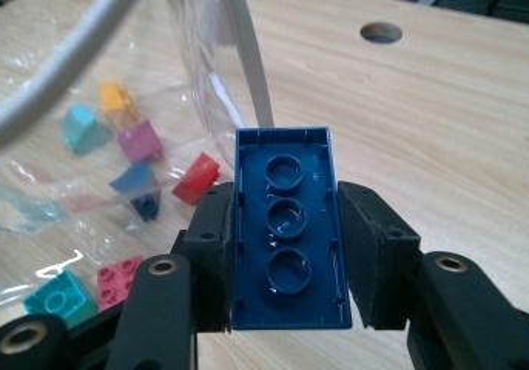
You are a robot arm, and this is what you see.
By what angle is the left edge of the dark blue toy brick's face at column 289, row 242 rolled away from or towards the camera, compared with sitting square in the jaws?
away by 3 degrees
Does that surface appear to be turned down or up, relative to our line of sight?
up
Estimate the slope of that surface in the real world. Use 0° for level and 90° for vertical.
7 degrees
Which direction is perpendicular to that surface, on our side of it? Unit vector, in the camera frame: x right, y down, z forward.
(-0.03, -0.49, -0.87)
